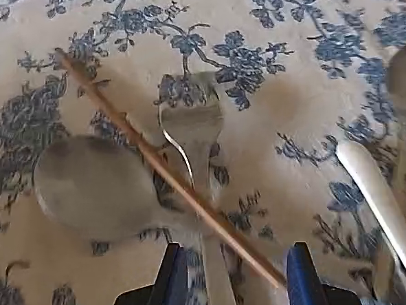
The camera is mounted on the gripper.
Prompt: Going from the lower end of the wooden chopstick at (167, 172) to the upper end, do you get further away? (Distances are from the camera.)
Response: yes

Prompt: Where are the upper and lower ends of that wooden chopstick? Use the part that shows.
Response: (57, 52) and (283, 288)

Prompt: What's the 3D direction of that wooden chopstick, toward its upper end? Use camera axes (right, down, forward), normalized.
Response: (-0.66, -0.63, 0.42)

